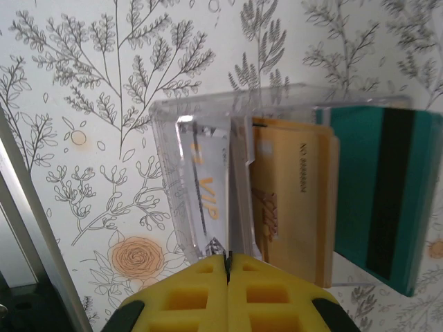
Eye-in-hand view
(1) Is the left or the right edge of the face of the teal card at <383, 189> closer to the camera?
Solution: the right edge
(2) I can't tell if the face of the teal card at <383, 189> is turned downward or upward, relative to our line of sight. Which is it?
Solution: downward
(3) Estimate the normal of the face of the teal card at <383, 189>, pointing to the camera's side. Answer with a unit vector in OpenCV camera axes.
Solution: (-0.84, 0.29, -0.46)
